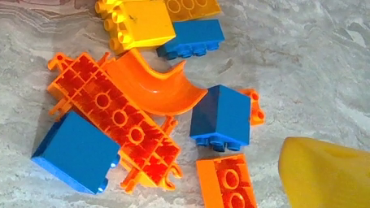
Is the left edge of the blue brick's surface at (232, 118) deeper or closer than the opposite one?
closer
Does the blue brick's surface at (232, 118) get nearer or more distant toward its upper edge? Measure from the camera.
more distant
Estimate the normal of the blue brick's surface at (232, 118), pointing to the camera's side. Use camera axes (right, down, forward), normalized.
(0.57, -0.20, -0.79)
